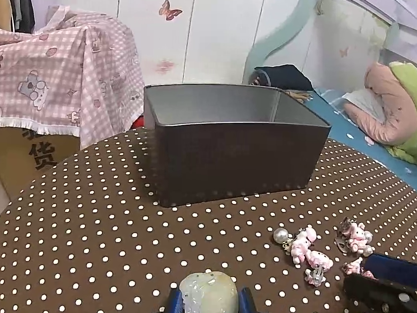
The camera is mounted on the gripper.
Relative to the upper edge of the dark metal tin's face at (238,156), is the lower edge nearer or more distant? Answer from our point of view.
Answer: More distant.
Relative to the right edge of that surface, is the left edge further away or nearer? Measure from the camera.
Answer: Nearer.
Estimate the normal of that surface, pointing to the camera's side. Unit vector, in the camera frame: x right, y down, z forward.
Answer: (0.30, 0.54, -0.78)
